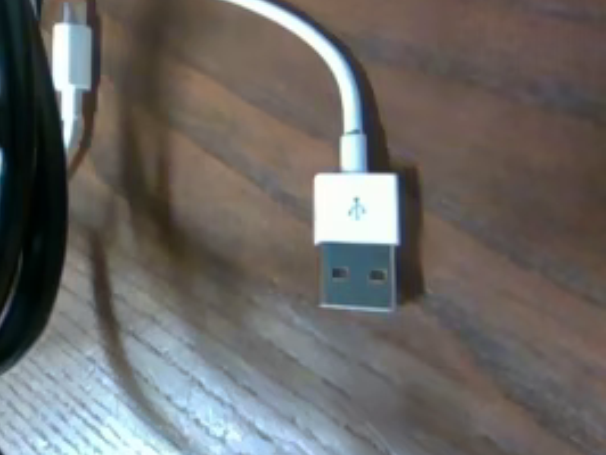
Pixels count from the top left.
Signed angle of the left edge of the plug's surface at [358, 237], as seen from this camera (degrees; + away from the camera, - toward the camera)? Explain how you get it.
Normal (right, down, forward): [-0.21, -0.12, -0.97]
Result: 9
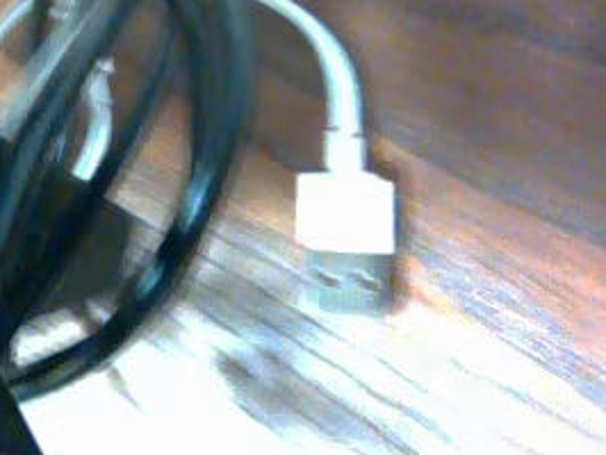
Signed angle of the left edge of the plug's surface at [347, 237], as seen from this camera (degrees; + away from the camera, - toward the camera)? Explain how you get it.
Normal (right, down, forward): [-0.31, -0.01, -0.95]
Result: 16
